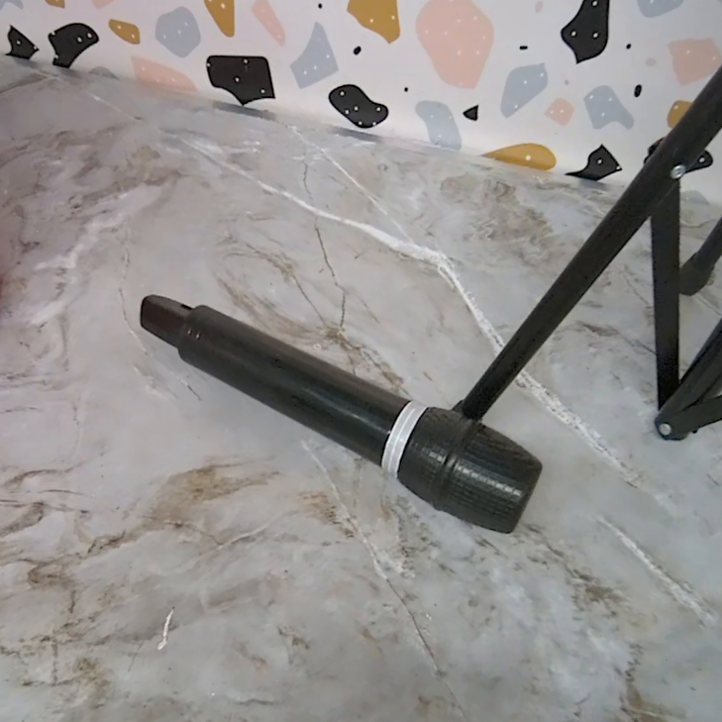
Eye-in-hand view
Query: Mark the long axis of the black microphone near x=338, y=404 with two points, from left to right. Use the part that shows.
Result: x=141, y=303 and x=528, y=502
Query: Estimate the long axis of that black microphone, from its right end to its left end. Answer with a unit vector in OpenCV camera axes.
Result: [-0.84, -0.37, 0.40]
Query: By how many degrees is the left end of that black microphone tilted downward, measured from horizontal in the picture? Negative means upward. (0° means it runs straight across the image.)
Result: -27
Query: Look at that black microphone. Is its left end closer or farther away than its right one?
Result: farther away
